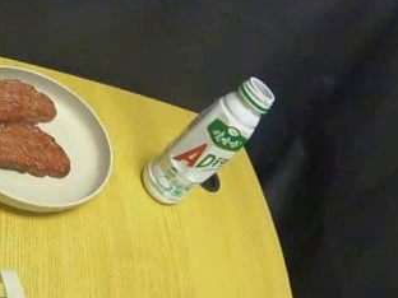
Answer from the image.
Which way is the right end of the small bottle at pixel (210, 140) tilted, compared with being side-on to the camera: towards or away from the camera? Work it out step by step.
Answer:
Ends: right (264, 84); left (150, 194)
Axis, left to right (right, down, forward): [0.66, -0.66, -0.35]
Result: Towards.
